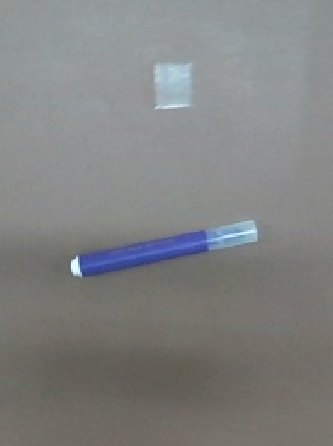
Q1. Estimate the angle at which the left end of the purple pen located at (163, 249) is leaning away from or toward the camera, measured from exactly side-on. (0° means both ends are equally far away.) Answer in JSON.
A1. {"direction": "none", "degrees": 0}

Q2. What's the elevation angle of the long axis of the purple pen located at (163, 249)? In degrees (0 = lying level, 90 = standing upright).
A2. 1 deg

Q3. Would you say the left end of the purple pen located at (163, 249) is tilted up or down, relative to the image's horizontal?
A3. down

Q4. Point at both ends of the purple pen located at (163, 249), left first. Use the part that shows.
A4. (71, 268) and (257, 229)

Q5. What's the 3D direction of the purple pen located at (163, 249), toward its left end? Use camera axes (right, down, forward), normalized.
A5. (-0.98, 0.20, -0.01)

